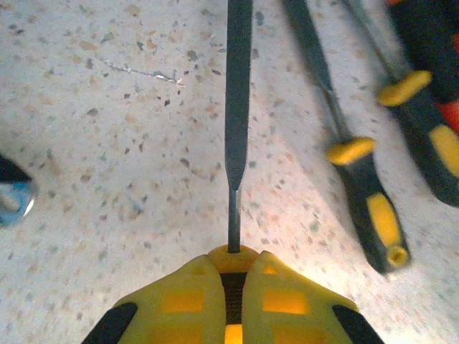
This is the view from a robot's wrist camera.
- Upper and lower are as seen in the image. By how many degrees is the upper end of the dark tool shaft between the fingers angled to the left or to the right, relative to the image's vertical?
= 2 degrees right
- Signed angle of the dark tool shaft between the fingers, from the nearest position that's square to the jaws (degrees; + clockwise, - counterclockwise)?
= 2
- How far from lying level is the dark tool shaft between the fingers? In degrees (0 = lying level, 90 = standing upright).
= 4 degrees
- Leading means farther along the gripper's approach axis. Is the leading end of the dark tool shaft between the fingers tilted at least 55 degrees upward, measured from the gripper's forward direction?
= Yes
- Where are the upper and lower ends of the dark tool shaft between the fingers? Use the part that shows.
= (240, 0) and (233, 252)
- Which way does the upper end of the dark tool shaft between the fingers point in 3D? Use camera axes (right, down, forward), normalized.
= x=0.02, y=-0.99, z=-0.17
